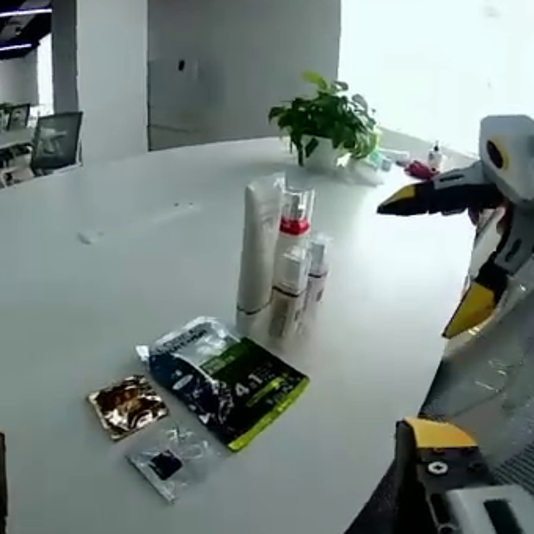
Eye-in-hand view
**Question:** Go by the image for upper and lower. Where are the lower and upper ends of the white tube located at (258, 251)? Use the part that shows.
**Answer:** (248, 331) and (265, 171)

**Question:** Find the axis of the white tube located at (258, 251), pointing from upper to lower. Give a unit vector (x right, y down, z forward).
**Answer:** [-0.12, 0.87, 0.48]

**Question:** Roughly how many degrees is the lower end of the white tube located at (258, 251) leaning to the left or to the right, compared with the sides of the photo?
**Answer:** 6 deg left

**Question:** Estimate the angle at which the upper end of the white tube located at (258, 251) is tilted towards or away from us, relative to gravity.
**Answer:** 2 deg away

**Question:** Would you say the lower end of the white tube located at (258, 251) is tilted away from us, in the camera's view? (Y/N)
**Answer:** Y

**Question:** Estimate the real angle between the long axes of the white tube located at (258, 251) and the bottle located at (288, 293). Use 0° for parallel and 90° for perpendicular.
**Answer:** 4 deg

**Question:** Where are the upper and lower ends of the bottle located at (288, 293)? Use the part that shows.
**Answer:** (295, 246) and (280, 339)

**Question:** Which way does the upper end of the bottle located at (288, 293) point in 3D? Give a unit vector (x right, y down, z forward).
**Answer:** [0.10, -0.90, -0.43]

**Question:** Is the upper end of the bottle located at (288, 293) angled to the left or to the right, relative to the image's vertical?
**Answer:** right

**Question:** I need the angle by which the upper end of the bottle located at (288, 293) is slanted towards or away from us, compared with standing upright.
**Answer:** 5 deg away

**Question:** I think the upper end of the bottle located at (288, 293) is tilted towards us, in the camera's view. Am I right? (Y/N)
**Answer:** Y

